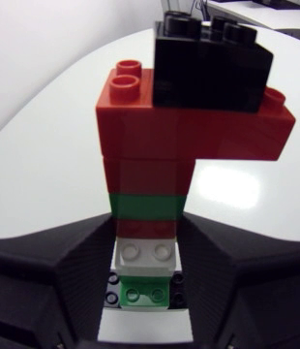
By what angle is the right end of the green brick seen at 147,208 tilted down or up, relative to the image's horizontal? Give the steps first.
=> Ends: right 186,209; left 109,206
Result: down by 2°
